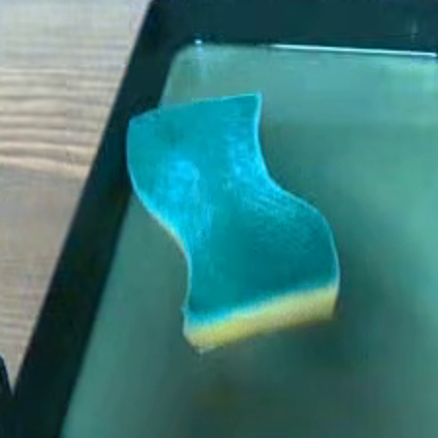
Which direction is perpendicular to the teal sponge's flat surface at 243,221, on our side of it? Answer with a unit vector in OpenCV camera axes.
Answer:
x=-0.06, y=-0.54, z=-0.84
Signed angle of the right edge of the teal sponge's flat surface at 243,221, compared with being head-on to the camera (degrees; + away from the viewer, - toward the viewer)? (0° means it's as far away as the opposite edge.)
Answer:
-2
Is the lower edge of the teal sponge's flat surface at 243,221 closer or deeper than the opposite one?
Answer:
closer
